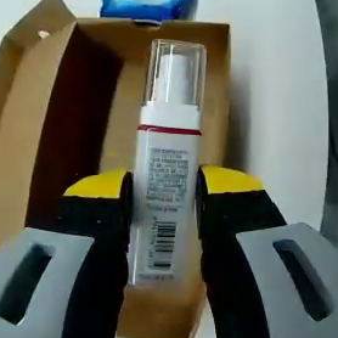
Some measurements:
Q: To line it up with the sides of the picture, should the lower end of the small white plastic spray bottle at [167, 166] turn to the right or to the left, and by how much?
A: Turn it 6° right.
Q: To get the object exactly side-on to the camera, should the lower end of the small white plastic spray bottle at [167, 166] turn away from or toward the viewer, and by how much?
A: Turn it 3° toward the viewer.
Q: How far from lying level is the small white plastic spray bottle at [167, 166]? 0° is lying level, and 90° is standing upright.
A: 5°.
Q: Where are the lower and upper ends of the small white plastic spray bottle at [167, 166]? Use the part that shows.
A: [154, 288] and [178, 41]
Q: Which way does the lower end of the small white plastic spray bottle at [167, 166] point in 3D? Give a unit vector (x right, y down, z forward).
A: (-0.09, 0.99, 0.05)
